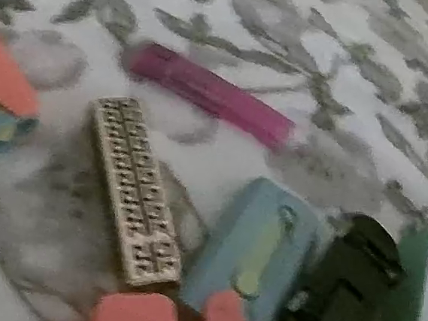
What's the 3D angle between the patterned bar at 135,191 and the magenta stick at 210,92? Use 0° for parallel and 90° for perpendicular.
53°
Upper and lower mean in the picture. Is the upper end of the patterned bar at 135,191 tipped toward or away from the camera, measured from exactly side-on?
away
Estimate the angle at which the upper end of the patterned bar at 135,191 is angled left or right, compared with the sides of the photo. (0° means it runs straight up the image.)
14° left
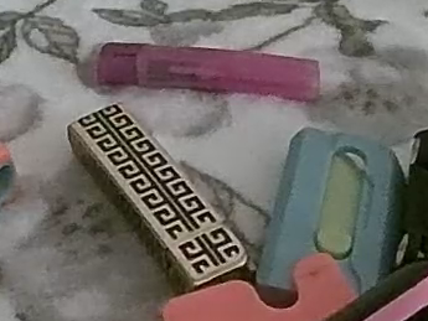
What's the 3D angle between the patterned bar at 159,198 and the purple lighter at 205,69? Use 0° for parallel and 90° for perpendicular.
53°
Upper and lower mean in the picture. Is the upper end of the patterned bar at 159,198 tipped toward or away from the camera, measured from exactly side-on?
away
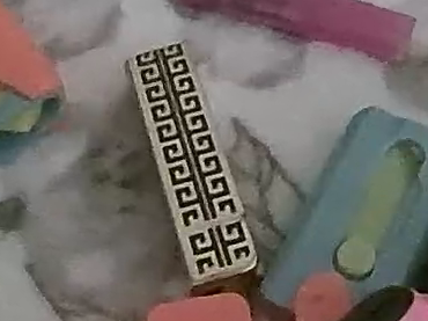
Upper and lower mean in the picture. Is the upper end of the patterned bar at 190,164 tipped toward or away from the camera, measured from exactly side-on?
away
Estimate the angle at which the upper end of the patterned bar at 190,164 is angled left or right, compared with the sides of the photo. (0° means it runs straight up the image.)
18° left
